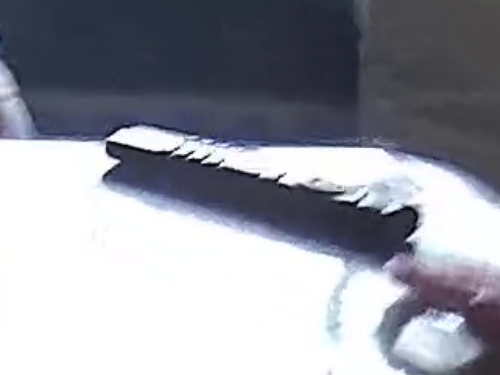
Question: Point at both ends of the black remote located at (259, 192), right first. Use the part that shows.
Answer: (412, 246) and (105, 144)

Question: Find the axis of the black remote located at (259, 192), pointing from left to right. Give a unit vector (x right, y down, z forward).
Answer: (0.82, 0.28, -0.50)

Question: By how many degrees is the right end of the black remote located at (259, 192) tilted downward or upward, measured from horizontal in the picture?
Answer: 18° downward

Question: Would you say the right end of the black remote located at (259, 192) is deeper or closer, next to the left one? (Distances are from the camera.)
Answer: closer

